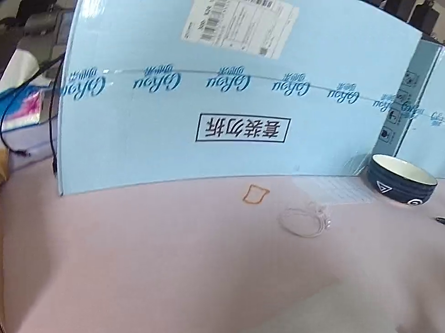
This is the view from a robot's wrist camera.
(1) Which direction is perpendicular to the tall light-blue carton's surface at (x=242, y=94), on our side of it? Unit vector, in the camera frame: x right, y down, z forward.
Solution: [0.34, 0.38, -0.86]
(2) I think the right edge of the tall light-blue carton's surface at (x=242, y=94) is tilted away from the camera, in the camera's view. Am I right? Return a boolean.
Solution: True
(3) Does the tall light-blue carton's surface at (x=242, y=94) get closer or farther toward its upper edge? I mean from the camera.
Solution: Closer.
